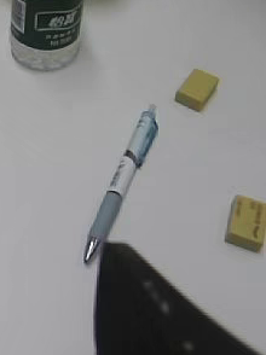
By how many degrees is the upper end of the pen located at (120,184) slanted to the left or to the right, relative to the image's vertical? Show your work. Ends: upper (157,106); lower (84,262)
Result: 25 deg right
